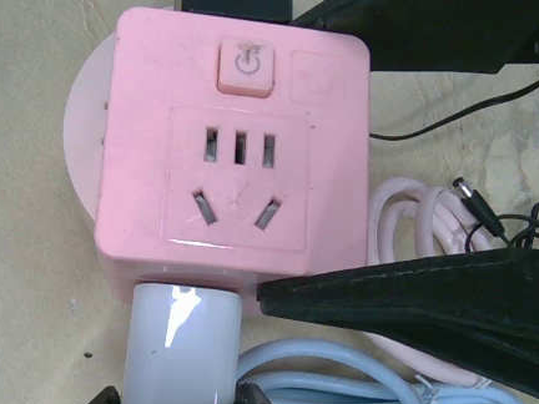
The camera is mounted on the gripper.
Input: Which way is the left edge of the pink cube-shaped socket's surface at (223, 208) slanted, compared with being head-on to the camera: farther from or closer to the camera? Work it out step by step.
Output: Normal (right, down, forward): x=0.23, y=-0.30, z=-0.93
Result: Closer to the camera.
